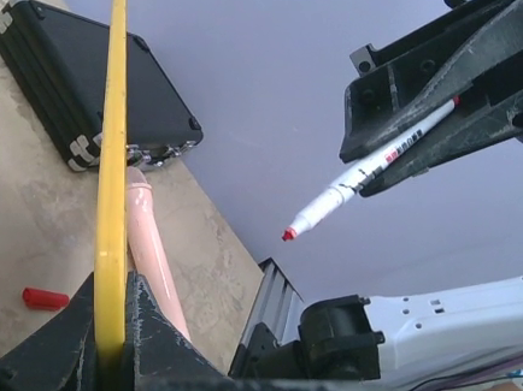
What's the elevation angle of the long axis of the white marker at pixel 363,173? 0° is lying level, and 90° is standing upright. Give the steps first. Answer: Ends: right 457,99; left 281,238
Axis, left to right (right, down, forward): [0.67, -0.49, 0.56]
Up: [0.80, -0.53, -0.27]
Result: 40 degrees
